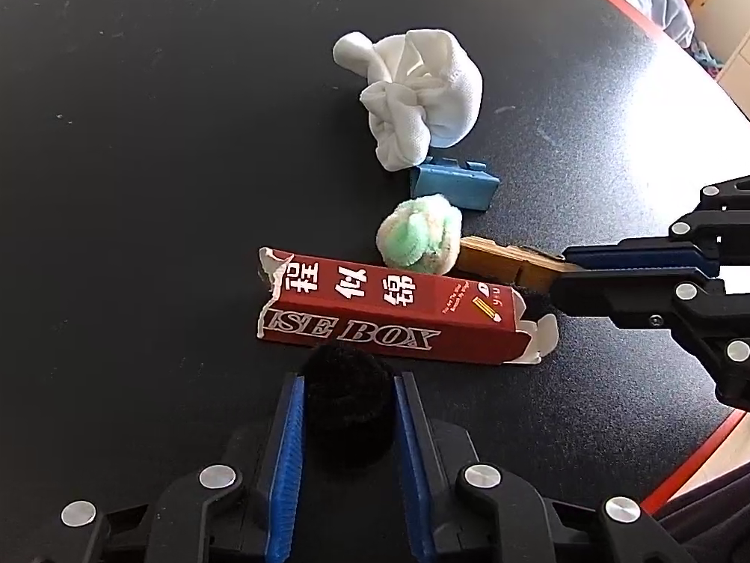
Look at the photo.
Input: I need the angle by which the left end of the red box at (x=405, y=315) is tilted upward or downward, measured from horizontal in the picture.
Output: 9 degrees up.
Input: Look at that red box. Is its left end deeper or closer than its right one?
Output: Closer.
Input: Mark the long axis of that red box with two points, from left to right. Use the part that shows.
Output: (x=252, y=289) and (x=557, y=338)
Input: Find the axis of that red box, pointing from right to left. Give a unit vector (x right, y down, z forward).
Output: (-0.98, -0.17, -0.14)
